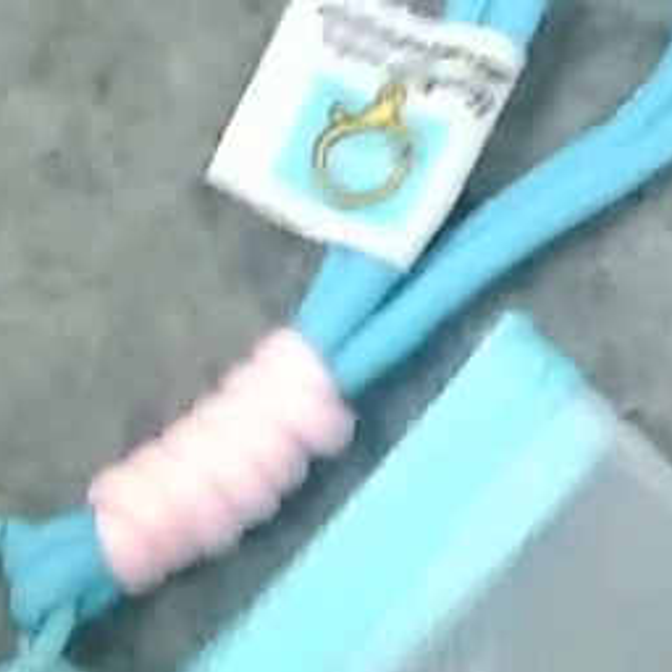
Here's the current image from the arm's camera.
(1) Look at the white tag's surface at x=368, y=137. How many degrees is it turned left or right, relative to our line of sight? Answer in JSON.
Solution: {"direction": "right", "degrees": 3}
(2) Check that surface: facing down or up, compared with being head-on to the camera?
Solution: up
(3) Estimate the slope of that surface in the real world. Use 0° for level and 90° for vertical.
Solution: 7°
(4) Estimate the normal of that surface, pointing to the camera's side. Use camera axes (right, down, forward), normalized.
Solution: (0.03, -0.25, -0.97)
